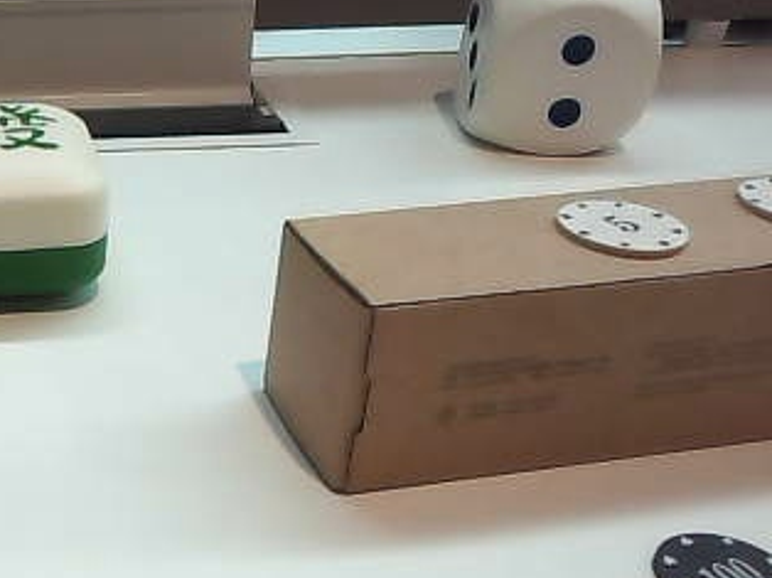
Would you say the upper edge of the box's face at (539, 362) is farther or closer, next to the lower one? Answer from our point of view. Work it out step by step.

Normal (right, down, forward): x=0.45, y=0.43, z=-0.78
Result: Closer

